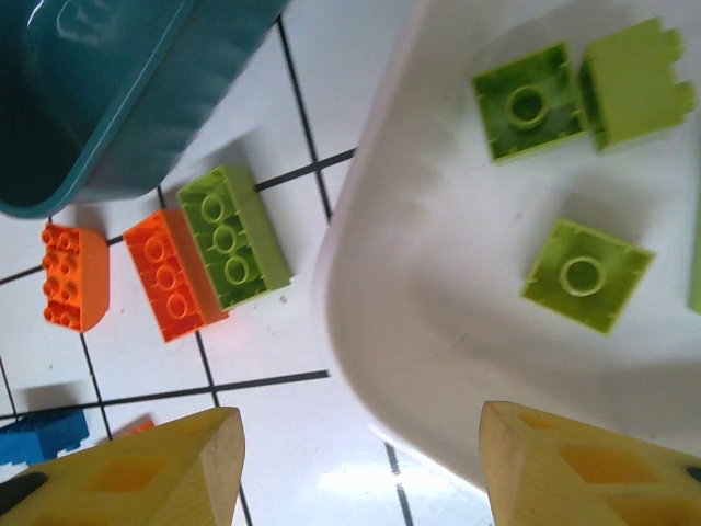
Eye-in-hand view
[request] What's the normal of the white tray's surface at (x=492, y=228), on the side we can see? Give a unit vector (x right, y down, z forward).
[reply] (-0.37, 0.11, -0.92)
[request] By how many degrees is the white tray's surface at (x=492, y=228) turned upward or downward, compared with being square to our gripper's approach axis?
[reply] 20 degrees upward.
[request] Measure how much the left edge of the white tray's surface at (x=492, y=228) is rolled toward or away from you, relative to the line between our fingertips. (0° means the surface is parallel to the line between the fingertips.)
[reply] 21 degrees away from me.
